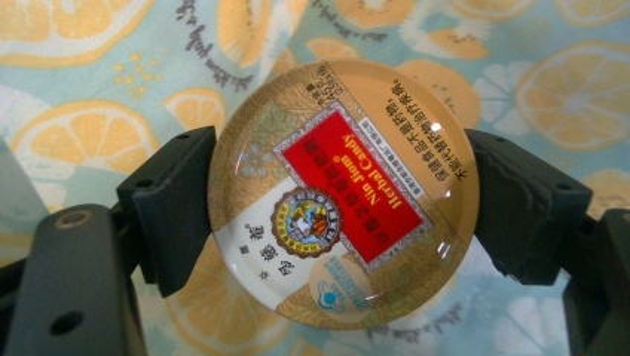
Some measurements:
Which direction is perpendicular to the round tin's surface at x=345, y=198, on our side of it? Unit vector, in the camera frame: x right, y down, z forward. [-0.01, 0.03, -1.00]
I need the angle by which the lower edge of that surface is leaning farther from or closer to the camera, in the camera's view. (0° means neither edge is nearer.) farther by 5°
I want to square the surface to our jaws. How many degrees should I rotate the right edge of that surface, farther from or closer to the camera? turn it farther from the camera by 1°
